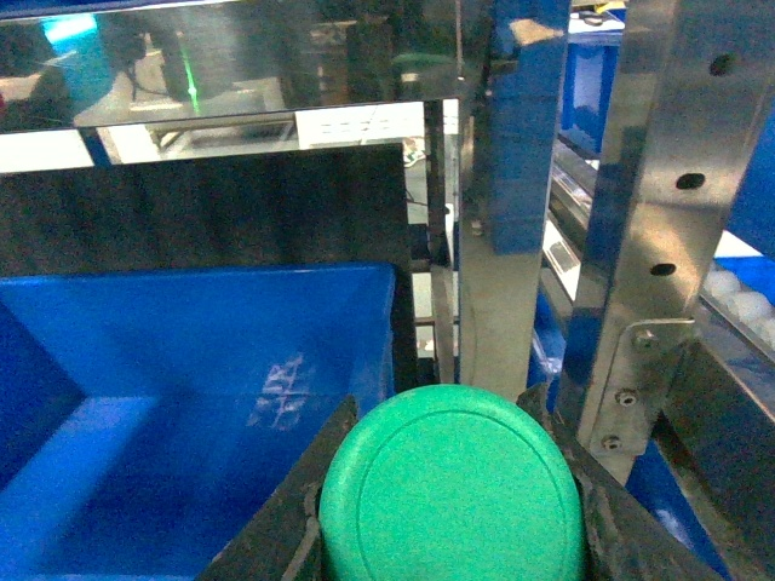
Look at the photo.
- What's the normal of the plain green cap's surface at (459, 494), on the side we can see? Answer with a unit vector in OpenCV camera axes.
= (0.04, -0.39, -0.92)
